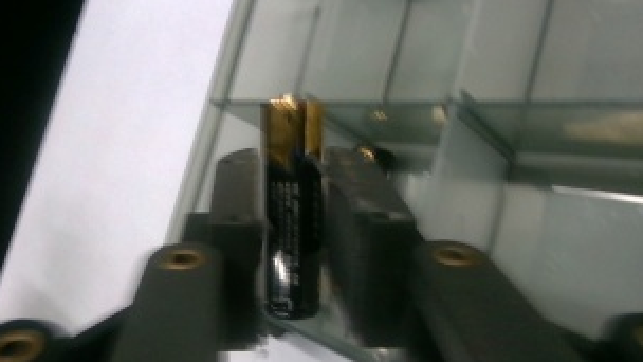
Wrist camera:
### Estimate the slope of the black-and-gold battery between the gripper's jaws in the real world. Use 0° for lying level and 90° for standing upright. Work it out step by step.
Ends: lower (294, 318); upper (291, 96)
Axis, upper to lower (right, down, forward): (0.00, 0.99, 0.14)
Up: (-0.60, -0.25, -0.76)
Result: 21 degrees

